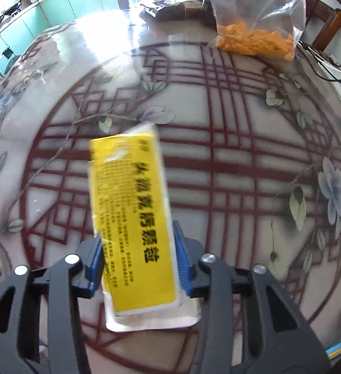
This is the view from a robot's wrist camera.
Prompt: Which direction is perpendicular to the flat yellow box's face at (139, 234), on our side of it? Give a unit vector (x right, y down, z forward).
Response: (0.21, -0.22, -0.95)

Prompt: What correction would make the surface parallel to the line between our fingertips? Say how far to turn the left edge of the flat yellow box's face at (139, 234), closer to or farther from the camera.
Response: turn it farther from the camera by 3 deg

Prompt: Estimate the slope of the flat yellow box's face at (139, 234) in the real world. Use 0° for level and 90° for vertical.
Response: 11 deg

